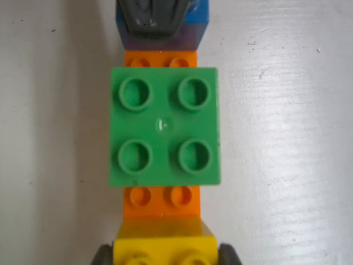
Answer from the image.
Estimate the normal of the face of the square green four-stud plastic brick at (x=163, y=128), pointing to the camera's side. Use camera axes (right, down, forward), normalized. x=0.02, y=-0.02, z=-1.00
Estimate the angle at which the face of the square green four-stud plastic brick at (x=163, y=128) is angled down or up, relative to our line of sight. 2° up
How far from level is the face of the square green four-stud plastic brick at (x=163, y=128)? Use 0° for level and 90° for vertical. 4°
